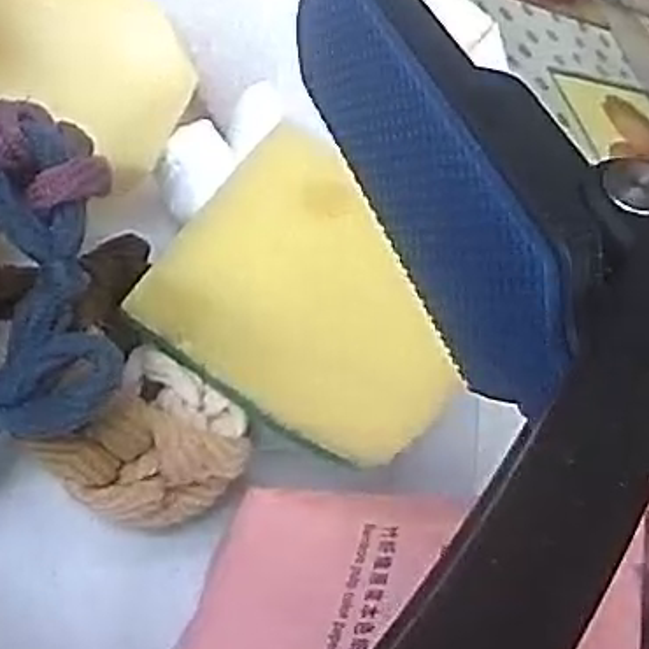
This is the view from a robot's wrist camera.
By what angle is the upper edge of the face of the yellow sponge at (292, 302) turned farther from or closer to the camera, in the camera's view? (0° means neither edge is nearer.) 1 degree farther from the camera
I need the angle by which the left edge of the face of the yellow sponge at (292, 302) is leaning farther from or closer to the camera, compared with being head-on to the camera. 14 degrees closer to the camera
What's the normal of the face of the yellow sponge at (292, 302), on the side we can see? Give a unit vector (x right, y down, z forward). [0.27, 0.00, -0.96]
